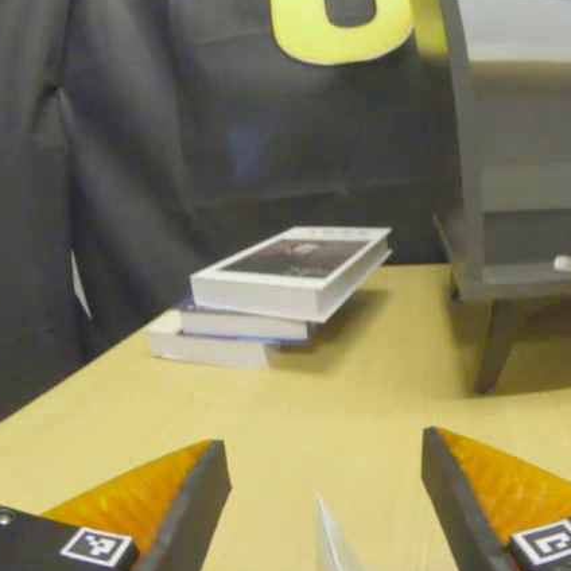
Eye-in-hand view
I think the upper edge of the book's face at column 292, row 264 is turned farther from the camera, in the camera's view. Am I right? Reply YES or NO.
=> YES
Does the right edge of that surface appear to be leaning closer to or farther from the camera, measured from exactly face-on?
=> Closer
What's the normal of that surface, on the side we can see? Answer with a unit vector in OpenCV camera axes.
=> [-0.10, -0.92, -0.37]
